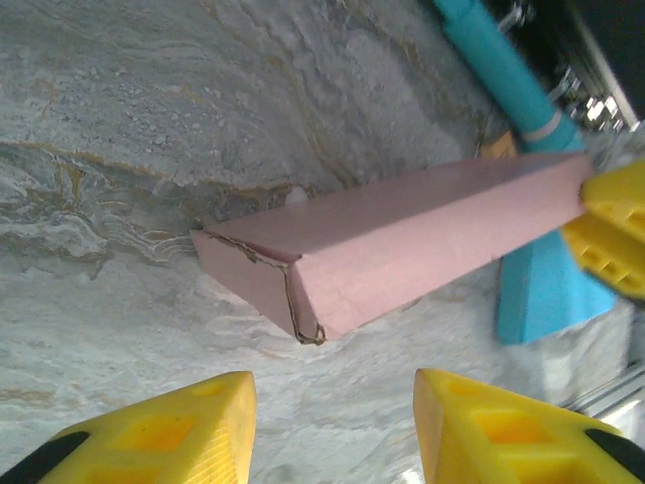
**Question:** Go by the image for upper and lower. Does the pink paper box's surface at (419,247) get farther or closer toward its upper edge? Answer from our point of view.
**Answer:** Farther

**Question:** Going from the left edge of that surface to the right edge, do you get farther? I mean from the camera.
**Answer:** Yes

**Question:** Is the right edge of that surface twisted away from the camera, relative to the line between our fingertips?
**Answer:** Yes

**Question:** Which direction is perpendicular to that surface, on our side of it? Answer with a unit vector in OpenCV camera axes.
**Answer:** [0.46, -0.13, -0.88]

